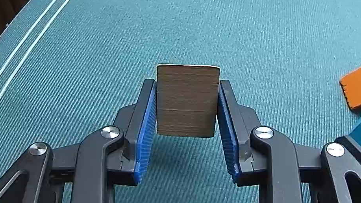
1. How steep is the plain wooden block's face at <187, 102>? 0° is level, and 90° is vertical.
50°
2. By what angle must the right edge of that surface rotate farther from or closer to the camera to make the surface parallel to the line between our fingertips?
Turn it farther from the camera by 2°
